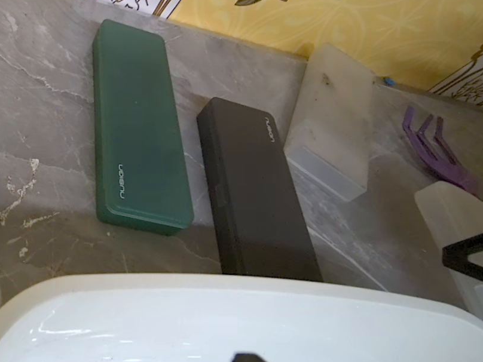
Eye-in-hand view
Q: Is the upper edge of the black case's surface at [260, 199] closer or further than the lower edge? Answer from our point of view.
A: further
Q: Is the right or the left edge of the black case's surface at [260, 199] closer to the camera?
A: left
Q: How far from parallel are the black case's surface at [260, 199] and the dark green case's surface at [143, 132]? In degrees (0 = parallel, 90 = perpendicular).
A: 1°
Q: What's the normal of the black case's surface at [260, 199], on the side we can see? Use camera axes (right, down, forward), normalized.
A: (0.59, -0.49, -0.64)
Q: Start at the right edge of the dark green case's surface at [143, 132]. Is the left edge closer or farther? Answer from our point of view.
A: closer
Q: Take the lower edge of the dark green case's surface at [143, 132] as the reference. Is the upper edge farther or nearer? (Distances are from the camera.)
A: farther
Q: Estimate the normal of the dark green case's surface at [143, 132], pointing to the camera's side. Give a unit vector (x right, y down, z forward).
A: (0.60, -0.48, -0.64)
